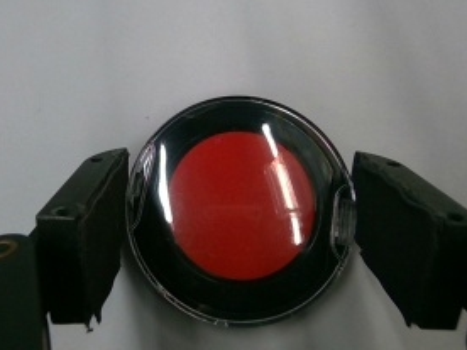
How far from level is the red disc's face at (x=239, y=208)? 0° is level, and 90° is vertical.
1°

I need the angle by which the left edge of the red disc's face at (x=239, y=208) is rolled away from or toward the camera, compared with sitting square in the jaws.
0°

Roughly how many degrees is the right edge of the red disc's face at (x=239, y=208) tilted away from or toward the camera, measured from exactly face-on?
away from the camera by 6°

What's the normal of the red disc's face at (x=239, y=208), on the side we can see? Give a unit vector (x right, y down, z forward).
x=0.08, y=-0.18, z=-0.98

